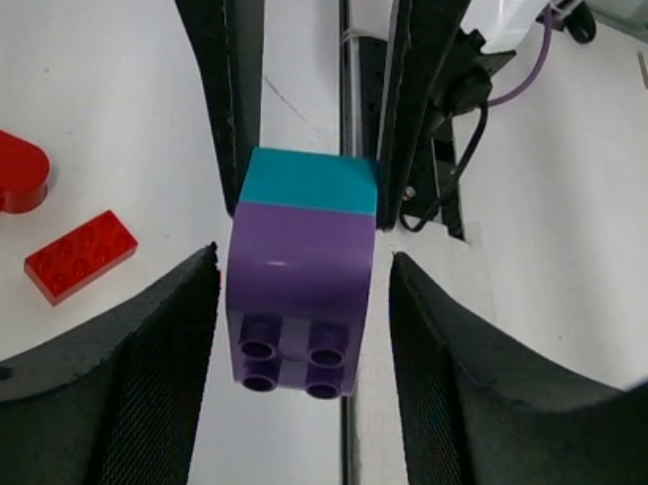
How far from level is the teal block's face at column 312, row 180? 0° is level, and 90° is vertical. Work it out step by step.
Normal (right, down, forward): x=0.06, y=-0.60, z=-0.80
Up: x=0.41, y=-0.41, z=-0.81
Result: 23°
